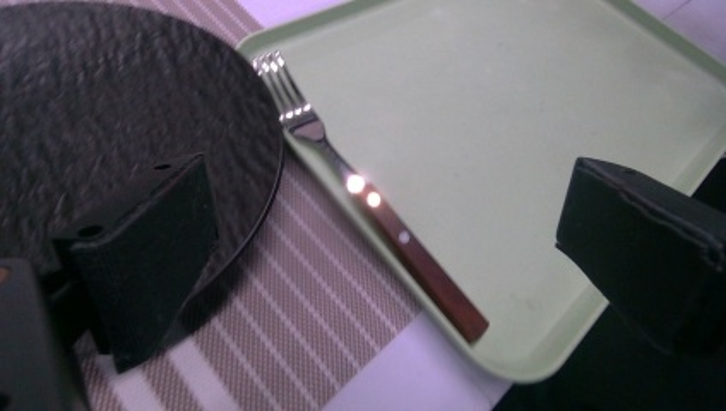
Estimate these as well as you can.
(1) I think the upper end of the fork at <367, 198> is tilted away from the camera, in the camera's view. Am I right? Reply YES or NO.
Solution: YES
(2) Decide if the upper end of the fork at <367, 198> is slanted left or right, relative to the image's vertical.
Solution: left
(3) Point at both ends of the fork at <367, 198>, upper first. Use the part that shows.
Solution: <253, 59> and <480, 337>
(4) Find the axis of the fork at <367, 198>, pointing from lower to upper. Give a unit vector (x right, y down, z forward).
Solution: x=-0.61, y=-0.75, z=0.26
